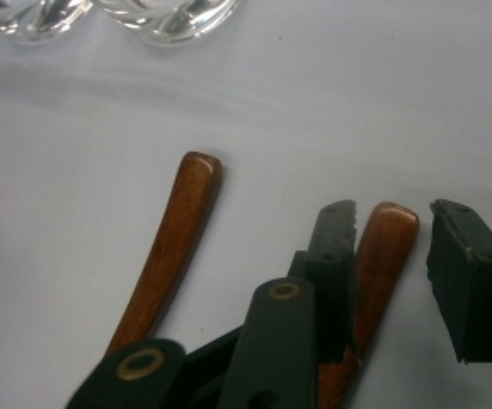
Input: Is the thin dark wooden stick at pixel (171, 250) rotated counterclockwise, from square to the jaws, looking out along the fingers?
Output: no
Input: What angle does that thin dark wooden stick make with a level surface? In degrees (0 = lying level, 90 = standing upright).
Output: 3 deg
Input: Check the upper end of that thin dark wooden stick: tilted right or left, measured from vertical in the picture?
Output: right
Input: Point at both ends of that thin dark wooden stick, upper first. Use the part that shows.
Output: (210, 156) and (126, 357)
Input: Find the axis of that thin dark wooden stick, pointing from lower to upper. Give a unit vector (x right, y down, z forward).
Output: [0.37, -0.93, -0.04]
